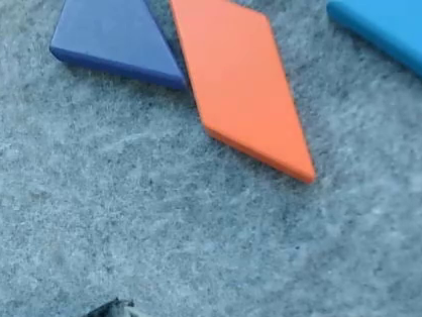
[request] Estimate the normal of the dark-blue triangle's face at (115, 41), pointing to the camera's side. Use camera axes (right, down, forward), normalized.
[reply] [-0.13, -0.22, -0.97]
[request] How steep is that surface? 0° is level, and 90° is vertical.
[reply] 2°
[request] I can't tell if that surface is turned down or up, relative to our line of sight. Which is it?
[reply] Up
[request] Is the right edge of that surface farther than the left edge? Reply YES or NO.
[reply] NO
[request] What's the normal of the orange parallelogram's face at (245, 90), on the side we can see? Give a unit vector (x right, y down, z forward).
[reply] [-0.10, -0.25, -0.96]
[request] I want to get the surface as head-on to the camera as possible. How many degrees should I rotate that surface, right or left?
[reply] Turn it right by 2°
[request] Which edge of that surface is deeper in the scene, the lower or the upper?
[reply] Upper
